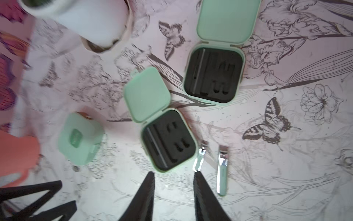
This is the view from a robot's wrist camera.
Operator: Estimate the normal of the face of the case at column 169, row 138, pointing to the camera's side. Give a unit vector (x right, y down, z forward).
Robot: (-0.23, -0.07, -0.97)
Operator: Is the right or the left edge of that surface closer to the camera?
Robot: The right edge.
